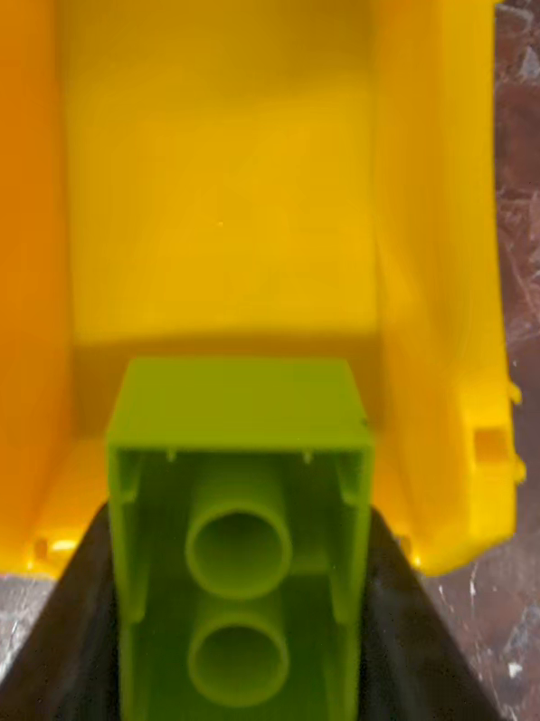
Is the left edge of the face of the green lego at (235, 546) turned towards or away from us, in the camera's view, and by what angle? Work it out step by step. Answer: Normal (right, down, forward): x=0.06, y=0.43, z=-0.90
Result: towards by 1 degree
